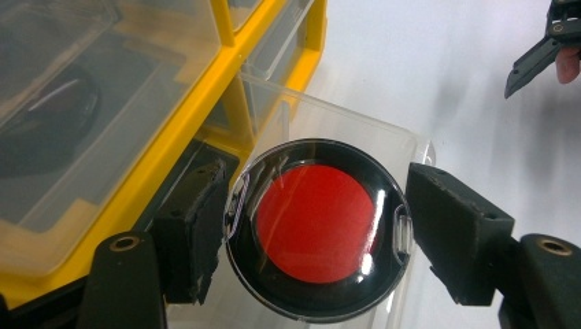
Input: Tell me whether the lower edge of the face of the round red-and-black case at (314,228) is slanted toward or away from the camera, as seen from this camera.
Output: toward
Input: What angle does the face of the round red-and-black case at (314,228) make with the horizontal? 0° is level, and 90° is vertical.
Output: 3°
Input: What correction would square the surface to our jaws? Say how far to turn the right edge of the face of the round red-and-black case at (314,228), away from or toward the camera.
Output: 0°
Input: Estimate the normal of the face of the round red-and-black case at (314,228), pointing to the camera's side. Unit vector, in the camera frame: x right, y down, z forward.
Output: [0.00, -0.43, -0.90]
